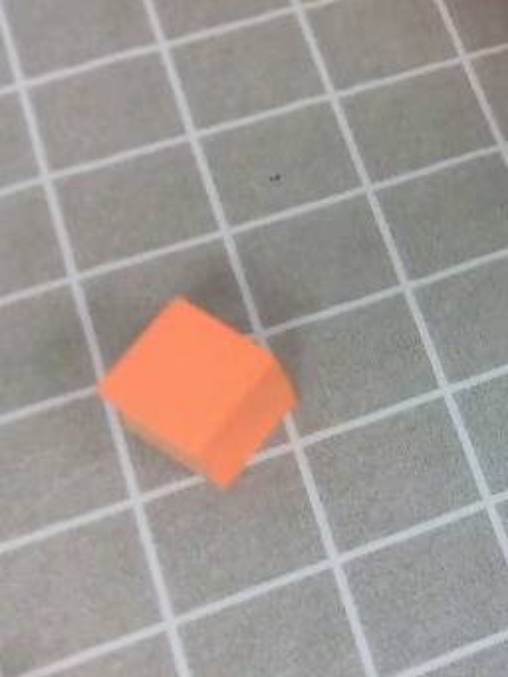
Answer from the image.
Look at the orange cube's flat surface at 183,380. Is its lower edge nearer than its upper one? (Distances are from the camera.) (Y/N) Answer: Y
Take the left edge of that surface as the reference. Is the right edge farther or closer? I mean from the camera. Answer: Closer.
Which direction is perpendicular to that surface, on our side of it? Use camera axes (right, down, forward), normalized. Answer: x=-0.21, y=-0.40, z=-0.89
